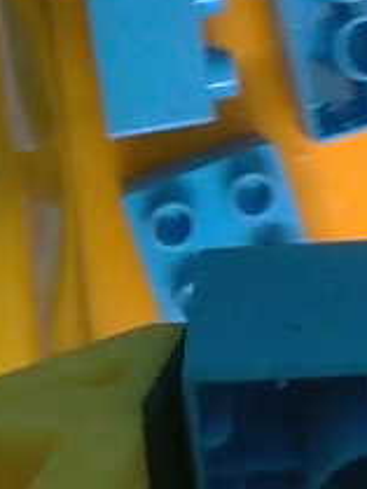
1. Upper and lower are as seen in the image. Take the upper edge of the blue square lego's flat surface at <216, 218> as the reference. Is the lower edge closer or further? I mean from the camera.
further
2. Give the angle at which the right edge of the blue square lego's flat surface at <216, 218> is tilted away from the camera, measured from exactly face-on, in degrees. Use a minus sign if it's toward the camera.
7
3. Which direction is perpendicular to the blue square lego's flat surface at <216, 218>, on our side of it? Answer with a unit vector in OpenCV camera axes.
(0.08, 0.25, -0.97)
